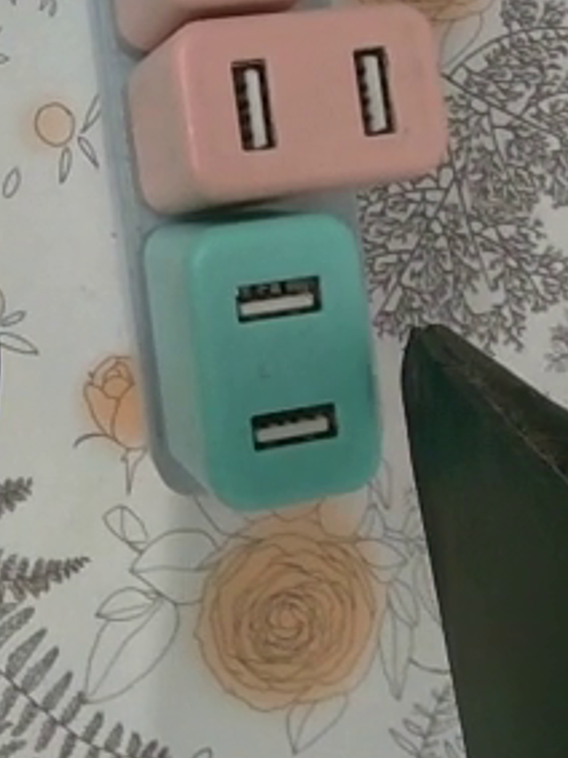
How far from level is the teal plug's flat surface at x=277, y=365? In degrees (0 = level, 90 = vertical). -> 2 deg.
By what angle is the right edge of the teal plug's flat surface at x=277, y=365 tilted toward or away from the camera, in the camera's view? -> Away from the camera by 17 deg.
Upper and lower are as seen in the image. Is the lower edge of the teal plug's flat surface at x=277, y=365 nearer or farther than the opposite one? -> Farther.
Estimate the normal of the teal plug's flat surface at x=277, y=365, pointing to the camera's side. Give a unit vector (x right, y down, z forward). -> [0.29, 0.15, -0.94]
